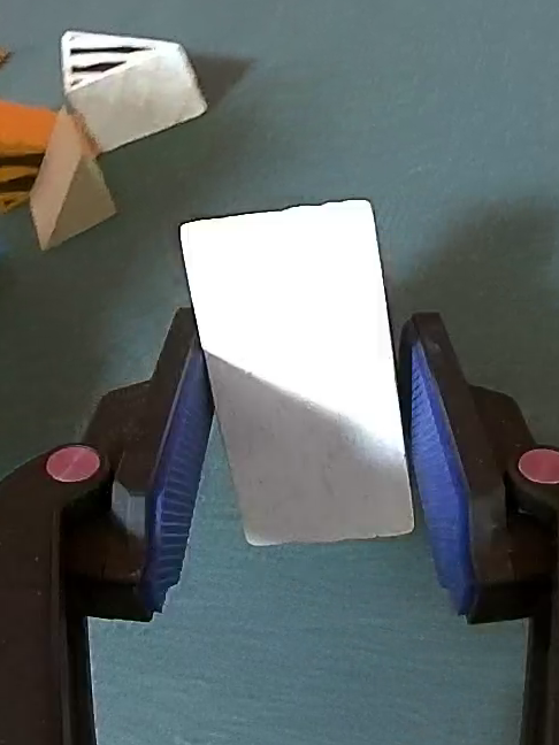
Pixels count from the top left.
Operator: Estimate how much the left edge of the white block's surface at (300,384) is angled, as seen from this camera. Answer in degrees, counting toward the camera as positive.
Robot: -6
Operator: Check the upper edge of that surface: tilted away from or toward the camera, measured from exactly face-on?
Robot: Toward the camera
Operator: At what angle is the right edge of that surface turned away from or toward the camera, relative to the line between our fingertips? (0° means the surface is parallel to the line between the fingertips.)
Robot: 5° toward the camera
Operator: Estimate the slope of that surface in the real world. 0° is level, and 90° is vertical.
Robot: 51°
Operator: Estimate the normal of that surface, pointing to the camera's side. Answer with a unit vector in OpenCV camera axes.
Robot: [-0.12, 0.38, -0.92]
